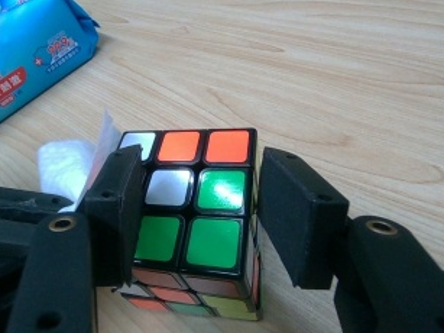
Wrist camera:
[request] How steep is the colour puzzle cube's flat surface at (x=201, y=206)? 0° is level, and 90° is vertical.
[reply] 4°
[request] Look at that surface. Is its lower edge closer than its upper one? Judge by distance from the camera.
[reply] Yes
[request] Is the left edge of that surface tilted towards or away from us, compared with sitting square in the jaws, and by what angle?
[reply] Away from us by 14°
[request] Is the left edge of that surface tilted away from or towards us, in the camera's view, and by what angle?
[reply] Away from us by 10°
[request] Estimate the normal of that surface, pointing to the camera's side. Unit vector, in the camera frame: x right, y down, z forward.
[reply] x=-0.11, y=-0.57, z=-0.82
